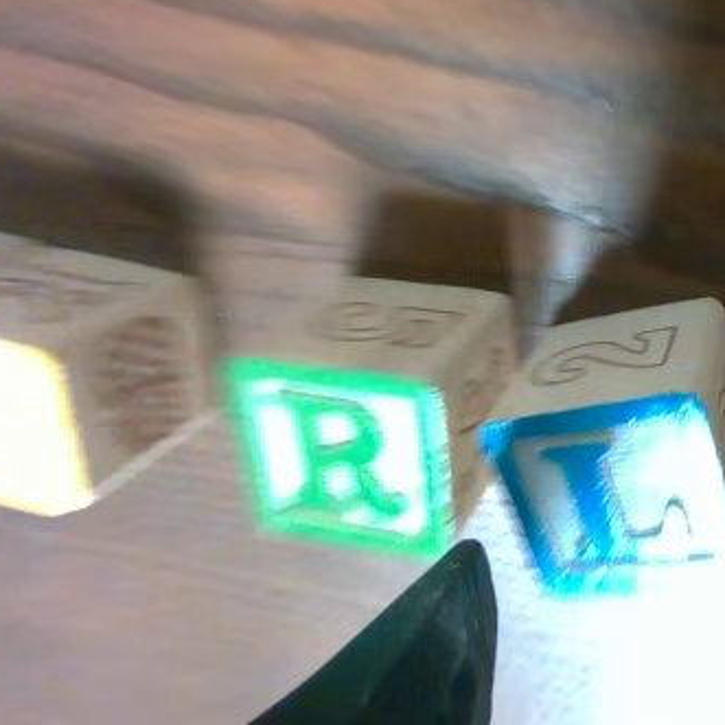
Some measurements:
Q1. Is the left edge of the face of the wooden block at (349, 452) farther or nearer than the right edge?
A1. Farther.

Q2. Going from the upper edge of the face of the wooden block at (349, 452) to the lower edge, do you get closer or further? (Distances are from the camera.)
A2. Further.

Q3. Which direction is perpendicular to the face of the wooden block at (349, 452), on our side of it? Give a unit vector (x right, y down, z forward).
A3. [-0.49, 0.42, -0.76]

